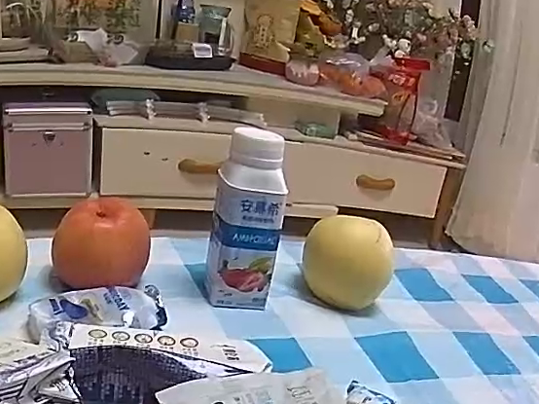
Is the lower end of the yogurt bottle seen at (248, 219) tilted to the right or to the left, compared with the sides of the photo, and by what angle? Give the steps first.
Ends: lower (234, 310); upper (258, 127)
Result: left by 7 degrees

